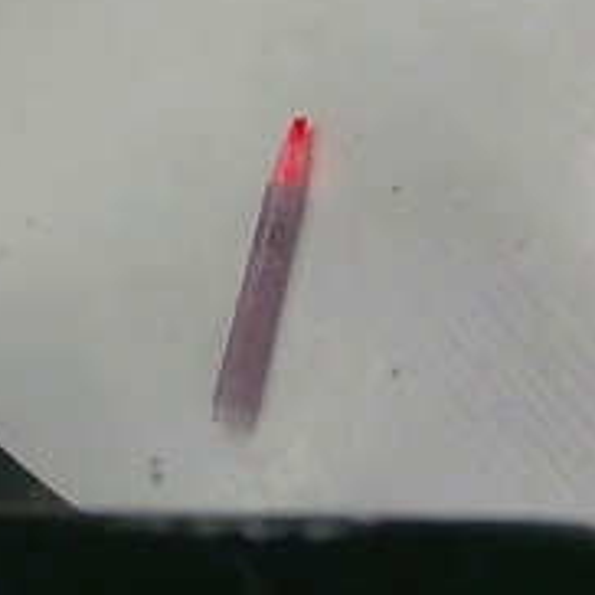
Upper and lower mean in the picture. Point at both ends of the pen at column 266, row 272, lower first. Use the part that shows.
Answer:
column 228, row 427 and column 304, row 118
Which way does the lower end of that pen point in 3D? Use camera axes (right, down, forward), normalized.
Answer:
x=-0.23, y=0.94, z=-0.24
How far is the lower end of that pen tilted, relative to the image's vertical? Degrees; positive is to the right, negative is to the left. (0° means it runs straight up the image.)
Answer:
-14
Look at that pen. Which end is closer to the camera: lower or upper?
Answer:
Lower
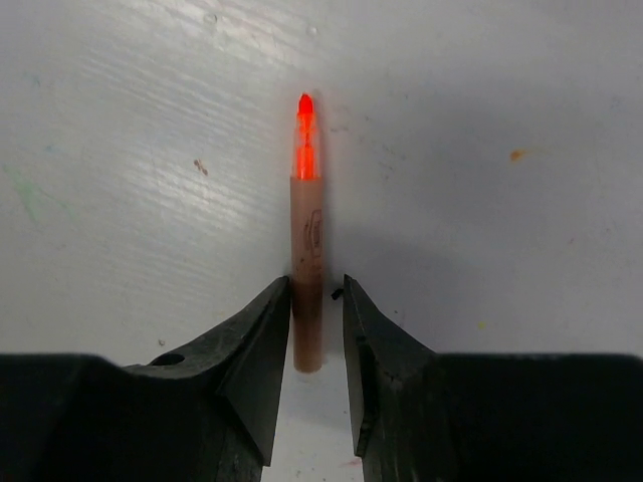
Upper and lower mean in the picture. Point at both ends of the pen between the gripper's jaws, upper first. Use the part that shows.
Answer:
column 306, row 93 and column 308, row 372
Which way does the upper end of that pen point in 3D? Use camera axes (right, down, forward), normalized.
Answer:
x=0.01, y=-0.94, z=-0.33
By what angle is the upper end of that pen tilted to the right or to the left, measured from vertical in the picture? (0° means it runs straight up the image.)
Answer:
0 degrees
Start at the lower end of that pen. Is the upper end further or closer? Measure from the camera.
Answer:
Closer
